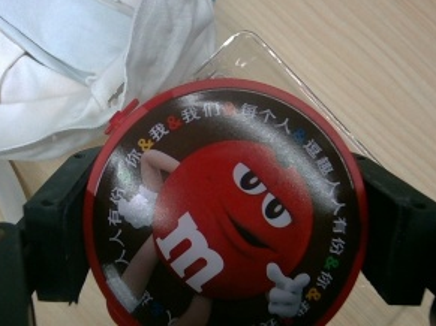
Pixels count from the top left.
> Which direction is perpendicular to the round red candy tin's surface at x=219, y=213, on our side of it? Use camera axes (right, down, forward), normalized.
x=0.10, y=0.10, z=-0.99
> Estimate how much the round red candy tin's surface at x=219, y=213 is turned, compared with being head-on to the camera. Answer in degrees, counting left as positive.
-6
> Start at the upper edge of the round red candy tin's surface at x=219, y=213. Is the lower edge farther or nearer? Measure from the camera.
Farther.
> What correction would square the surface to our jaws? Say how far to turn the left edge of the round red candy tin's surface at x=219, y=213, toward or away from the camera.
Turn it toward the camera by 1°.
